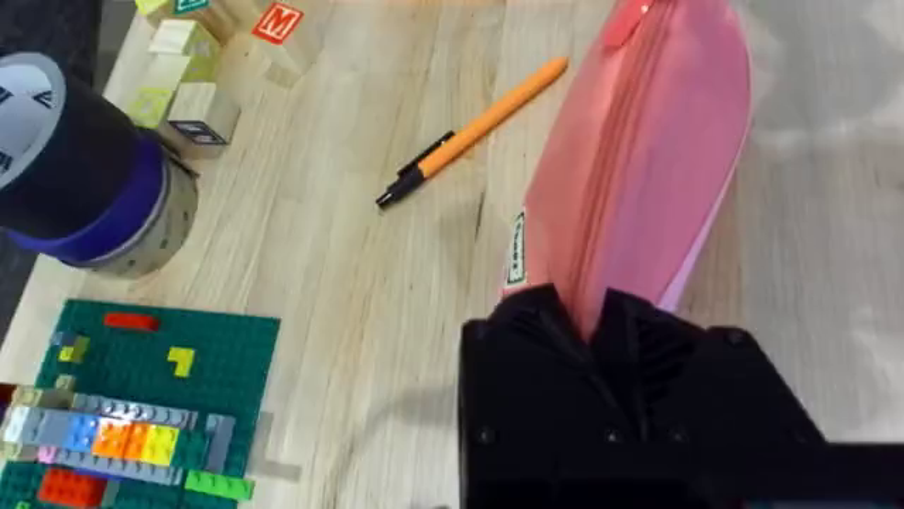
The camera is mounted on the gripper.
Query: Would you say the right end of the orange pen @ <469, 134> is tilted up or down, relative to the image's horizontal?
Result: Up.
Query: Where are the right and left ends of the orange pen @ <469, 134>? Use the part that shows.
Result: <568, 60> and <376, 202>
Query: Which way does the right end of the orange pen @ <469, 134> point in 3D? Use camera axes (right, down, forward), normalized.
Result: (0.80, -0.60, 0.04)
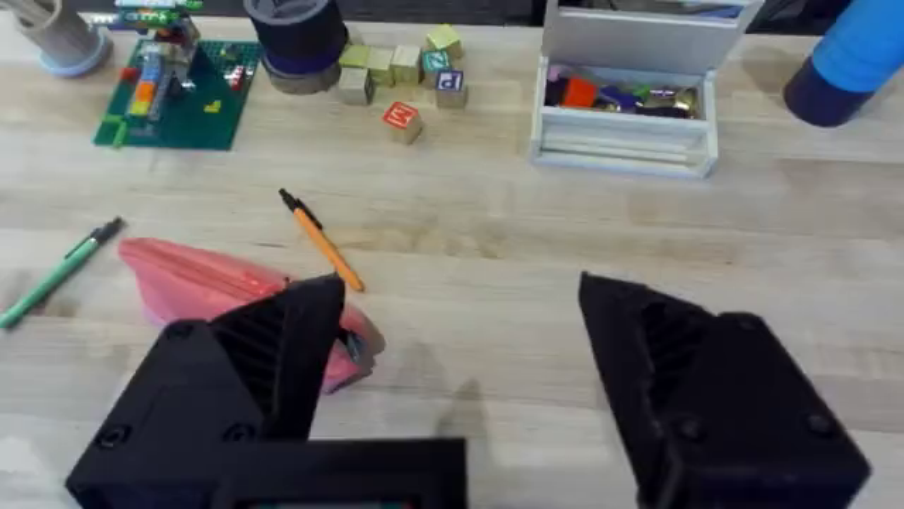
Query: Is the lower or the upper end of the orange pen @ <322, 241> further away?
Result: The upper end.
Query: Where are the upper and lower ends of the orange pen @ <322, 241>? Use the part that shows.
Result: <282, 188> and <360, 292>
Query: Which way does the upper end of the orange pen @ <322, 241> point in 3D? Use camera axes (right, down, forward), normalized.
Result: (-0.61, -0.72, 0.33)
